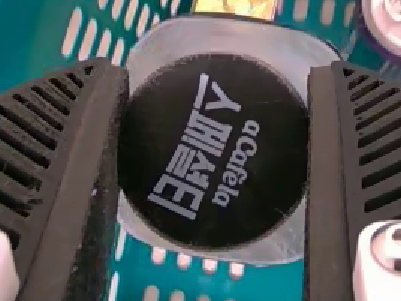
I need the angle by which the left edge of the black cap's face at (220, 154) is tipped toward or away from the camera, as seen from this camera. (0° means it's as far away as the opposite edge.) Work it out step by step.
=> Normal (right, down, forward): (-0.15, 0.11, -0.98)
Result: 7° away from the camera
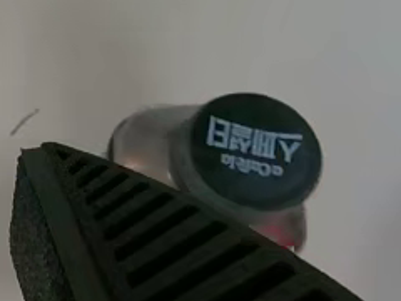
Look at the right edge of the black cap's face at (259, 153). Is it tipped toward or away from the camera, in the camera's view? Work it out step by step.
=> Normal (right, down, forward): (0.27, -0.27, -0.92)
Result: away from the camera
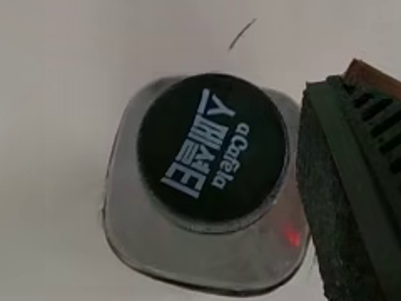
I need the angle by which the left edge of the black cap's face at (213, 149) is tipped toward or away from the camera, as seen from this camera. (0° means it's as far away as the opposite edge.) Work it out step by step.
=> Normal (right, down, forward): (0.01, -0.18, -0.98)
Result: 2° toward the camera
